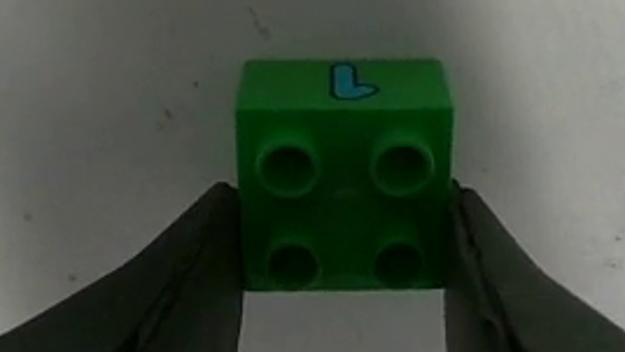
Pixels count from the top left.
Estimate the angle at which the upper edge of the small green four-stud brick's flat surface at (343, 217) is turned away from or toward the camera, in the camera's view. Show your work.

Normal (right, down, forward): (-0.03, 0.44, -0.90)
Result: 28 degrees toward the camera

